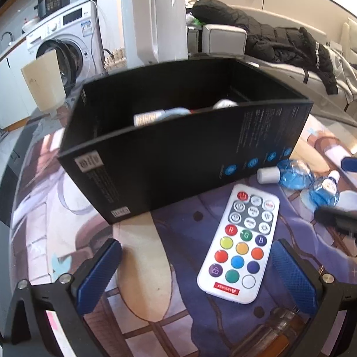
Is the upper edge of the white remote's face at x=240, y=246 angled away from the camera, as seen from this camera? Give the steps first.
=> Normal (right, down, forward): (-0.06, -0.62, -0.78)
Result: Yes.
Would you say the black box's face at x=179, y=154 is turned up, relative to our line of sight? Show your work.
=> Normal (right, down, forward): (0.34, 0.71, -0.61)
Result: No.
